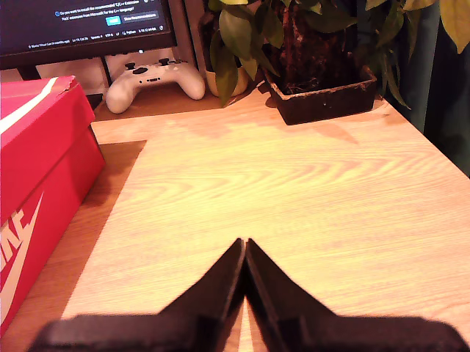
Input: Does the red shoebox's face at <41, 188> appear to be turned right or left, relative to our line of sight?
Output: Right.
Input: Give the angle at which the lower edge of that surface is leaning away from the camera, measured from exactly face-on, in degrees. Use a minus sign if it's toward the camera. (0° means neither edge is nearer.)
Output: -1
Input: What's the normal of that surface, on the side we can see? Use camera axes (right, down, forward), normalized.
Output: x=1.00, y=-0.02, z=-0.06
